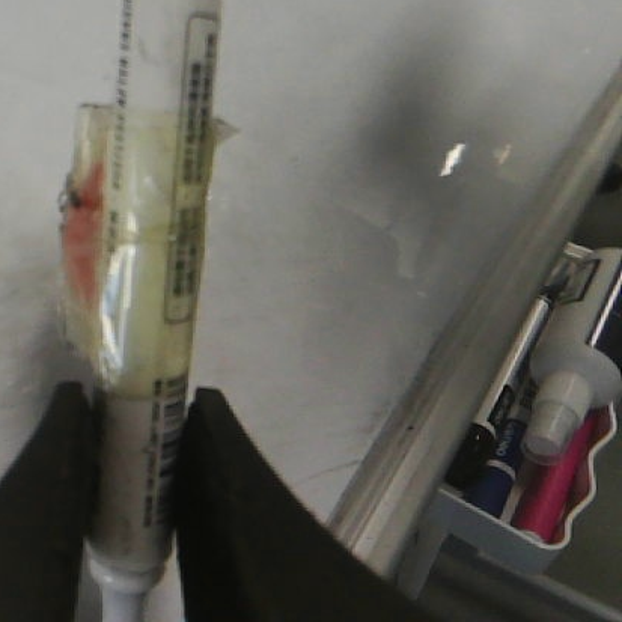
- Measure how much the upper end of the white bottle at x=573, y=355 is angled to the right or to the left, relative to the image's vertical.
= To the right by 14 degrees
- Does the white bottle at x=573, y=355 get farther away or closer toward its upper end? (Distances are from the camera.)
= Farther away
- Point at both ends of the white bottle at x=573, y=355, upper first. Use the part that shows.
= x=601, y=245 and x=545, y=465
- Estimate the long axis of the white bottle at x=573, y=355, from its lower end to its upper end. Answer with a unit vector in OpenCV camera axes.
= (0.38, -0.70, 0.60)
